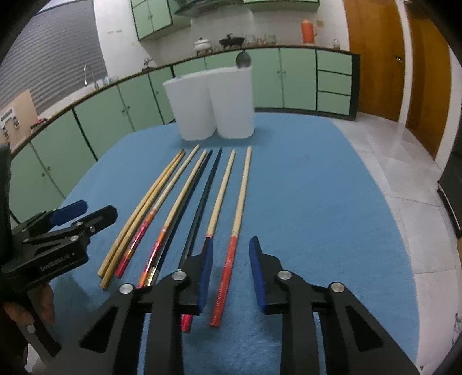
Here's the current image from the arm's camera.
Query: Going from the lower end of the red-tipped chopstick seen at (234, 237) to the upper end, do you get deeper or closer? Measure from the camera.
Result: deeper
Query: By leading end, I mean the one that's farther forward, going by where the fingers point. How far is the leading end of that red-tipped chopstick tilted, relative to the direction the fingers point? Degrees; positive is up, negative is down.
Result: 31
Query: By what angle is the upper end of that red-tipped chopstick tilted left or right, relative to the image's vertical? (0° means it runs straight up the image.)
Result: 11 deg right
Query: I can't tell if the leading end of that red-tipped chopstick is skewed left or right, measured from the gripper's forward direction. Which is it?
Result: right
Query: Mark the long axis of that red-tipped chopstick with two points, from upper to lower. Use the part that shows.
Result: (250, 146) and (215, 327)
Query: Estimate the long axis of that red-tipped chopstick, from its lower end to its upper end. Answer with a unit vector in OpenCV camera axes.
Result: (0.17, -0.67, 0.72)
